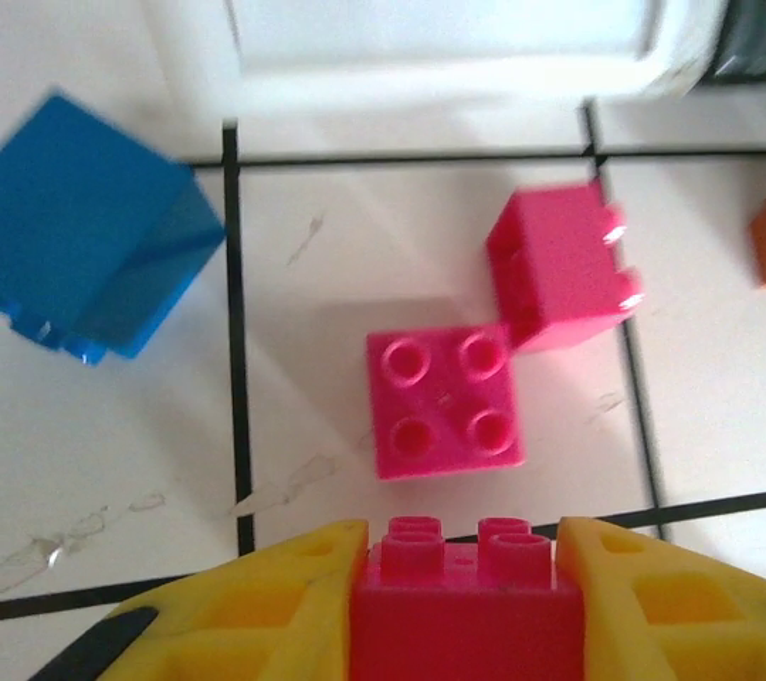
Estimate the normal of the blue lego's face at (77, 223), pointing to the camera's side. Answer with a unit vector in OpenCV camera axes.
[0.02, -0.19, -0.98]

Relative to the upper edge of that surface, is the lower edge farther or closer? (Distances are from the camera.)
closer

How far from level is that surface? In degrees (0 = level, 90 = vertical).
1 degree

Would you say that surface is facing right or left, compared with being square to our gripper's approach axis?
right

